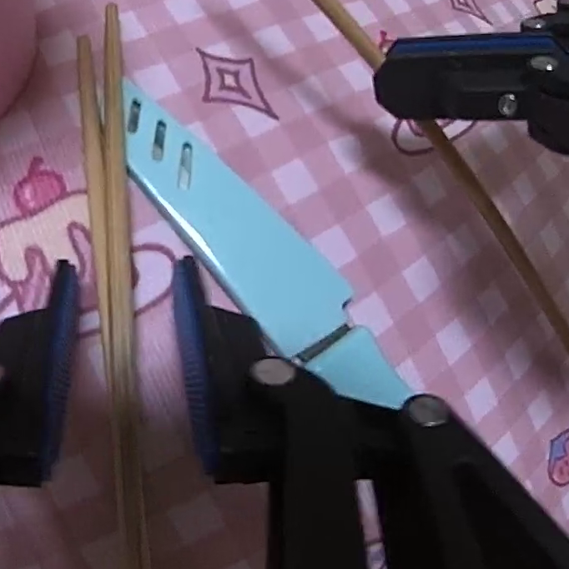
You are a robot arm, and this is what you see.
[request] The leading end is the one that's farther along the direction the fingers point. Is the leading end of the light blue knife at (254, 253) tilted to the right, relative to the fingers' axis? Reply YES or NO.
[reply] NO
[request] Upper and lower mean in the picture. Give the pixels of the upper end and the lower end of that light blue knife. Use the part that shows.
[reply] (111, 93) and (392, 413)
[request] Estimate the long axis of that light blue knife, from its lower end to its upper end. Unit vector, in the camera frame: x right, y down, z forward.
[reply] x=-0.66, y=-0.75, z=-0.07
